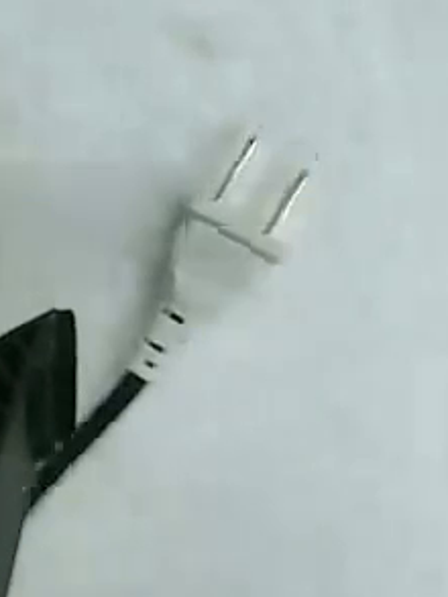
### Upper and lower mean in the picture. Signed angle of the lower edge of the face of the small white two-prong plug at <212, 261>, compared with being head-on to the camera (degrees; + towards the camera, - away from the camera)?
-5

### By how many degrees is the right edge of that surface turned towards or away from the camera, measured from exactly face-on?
2 deg away.

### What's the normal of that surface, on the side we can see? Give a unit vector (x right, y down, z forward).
(0.04, 0.12, -0.99)

